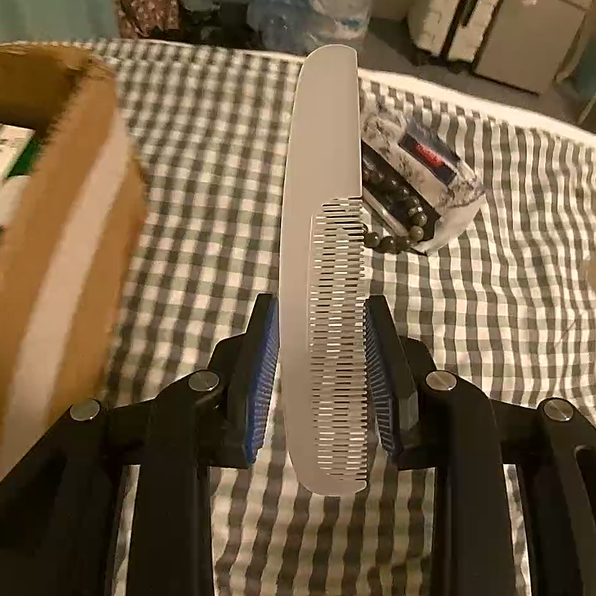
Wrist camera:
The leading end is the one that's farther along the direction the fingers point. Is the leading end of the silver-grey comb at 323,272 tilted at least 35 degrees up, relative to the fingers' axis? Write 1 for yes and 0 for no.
1
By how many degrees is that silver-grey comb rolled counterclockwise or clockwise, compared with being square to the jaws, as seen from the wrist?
0 degrees
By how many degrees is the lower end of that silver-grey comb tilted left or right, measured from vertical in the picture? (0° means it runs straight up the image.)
0 degrees
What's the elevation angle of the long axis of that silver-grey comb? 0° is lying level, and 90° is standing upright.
16 degrees
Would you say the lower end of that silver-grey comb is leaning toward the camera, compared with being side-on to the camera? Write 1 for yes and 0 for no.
1
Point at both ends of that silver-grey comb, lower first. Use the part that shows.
324,497 and 321,44
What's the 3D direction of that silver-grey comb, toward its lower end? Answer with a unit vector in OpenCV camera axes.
[-0.01, 0.99, -0.11]
